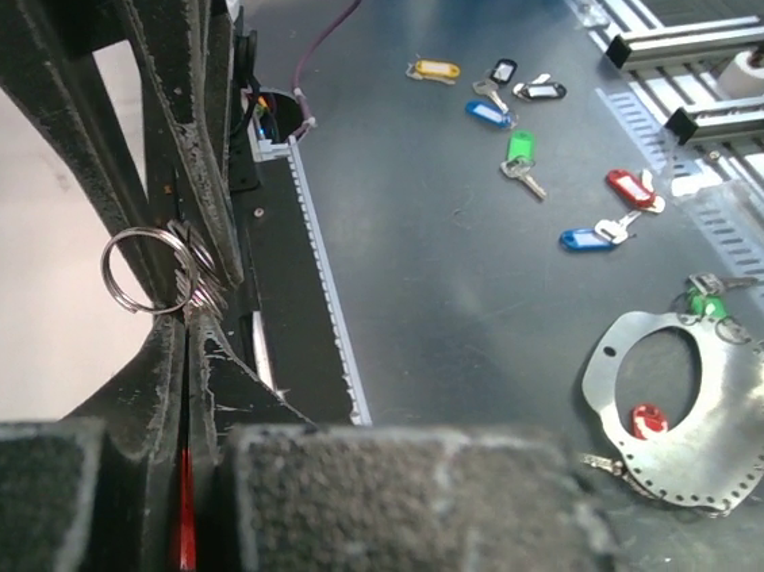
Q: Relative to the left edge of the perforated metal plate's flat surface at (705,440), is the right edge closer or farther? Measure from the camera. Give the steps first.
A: Normal (right, down, forward): (0.19, -0.53, -0.83)
Result: Farther.
